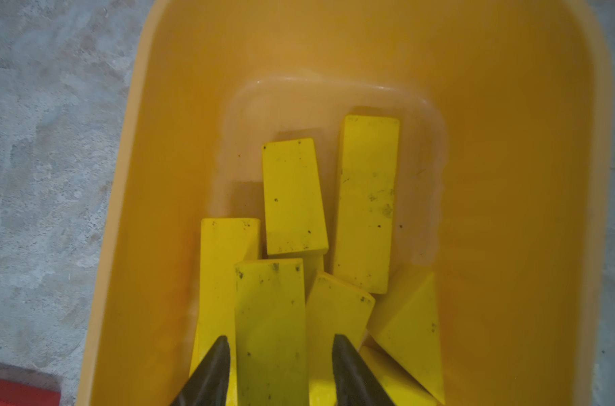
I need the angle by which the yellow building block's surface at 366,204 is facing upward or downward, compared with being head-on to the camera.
Up by 5 degrees

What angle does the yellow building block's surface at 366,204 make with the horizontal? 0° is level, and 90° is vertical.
2 degrees

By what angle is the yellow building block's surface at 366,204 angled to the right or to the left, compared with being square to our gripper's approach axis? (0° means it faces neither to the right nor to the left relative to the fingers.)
Left by 5 degrees

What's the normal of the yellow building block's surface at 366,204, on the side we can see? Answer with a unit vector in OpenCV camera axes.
[0.03, -0.09, -1.00]

